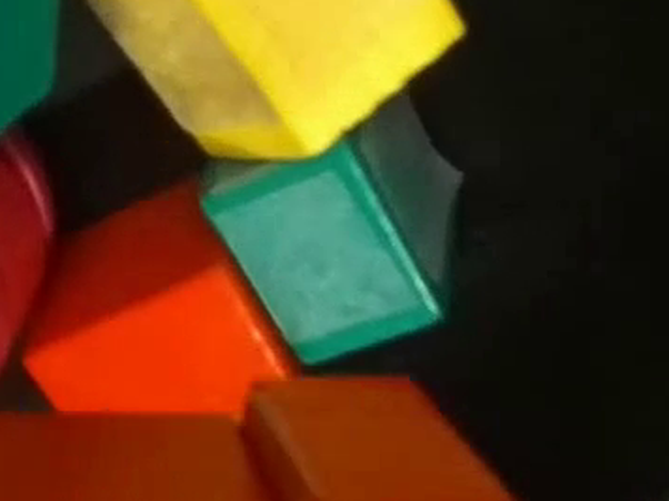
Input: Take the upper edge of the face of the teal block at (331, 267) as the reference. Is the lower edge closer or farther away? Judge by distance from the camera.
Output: Farther away
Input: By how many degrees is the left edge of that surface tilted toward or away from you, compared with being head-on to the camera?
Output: 3° away from me
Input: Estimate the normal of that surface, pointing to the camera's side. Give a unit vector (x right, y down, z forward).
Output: x=-0.05, y=0.49, z=-0.87
